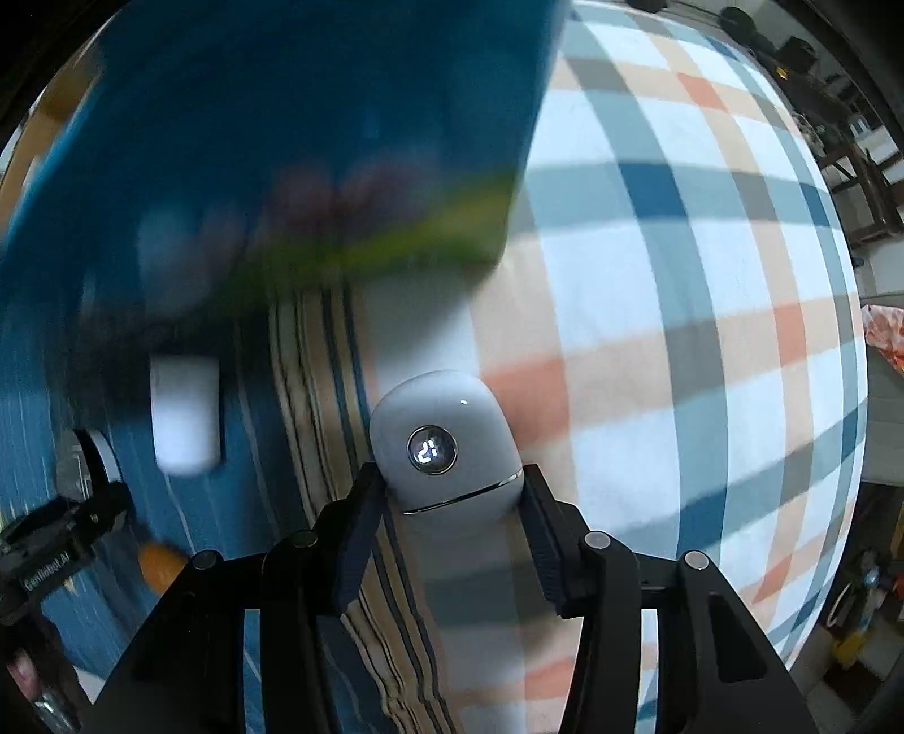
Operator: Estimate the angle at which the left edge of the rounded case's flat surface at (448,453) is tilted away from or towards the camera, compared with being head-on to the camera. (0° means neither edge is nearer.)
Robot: away from the camera by 3°
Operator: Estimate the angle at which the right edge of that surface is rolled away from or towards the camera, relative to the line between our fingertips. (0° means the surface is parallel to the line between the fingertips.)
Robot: towards the camera by 3°
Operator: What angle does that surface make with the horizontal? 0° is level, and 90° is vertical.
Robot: 1°
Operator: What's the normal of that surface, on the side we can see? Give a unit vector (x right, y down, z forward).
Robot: [-0.04, 0.00, -1.00]
